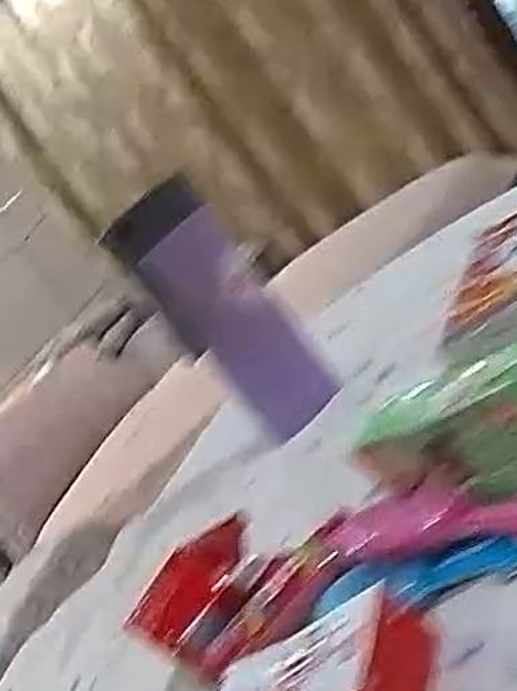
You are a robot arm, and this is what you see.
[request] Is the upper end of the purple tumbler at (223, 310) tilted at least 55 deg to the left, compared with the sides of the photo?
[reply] no
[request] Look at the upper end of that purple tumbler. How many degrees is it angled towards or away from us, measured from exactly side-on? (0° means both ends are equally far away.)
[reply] towards us by 5 deg
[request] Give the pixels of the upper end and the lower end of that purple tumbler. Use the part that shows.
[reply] (137, 201) and (314, 417)
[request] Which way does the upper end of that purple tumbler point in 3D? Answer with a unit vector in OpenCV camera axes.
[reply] (-0.66, -0.74, -0.14)
